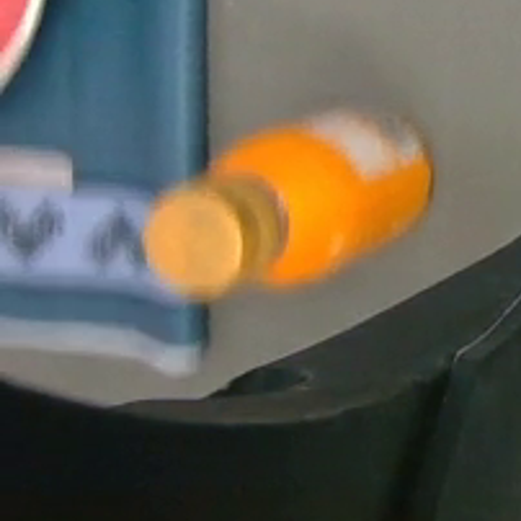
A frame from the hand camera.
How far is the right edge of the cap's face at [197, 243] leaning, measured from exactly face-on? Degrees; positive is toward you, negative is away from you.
35

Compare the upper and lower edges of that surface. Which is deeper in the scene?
Lower.

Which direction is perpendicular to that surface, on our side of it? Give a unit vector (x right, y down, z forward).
(-0.52, 0.22, -0.82)

